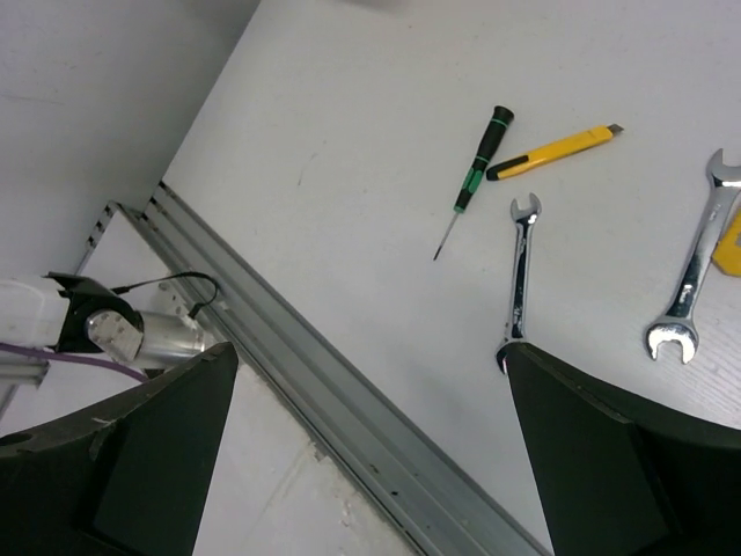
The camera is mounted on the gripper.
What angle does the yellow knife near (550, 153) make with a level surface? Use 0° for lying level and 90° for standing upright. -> 1°
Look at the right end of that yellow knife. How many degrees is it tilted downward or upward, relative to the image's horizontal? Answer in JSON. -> {"direction": "up", "degrees": 21}
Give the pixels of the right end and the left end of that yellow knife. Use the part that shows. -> (621, 126) and (486, 177)
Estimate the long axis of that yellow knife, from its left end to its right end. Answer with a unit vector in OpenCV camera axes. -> [0.86, -0.27, -0.44]
